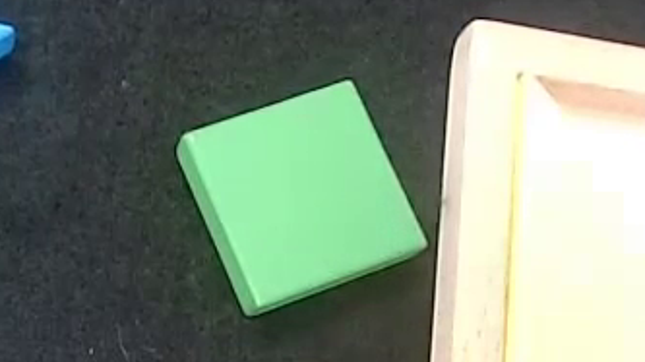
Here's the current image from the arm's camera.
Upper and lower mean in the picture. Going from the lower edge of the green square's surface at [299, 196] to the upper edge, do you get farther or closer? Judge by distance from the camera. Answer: Farther.
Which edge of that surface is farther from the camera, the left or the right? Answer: Right.
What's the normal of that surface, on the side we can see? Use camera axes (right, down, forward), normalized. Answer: (0.34, -0.33, -0.88)
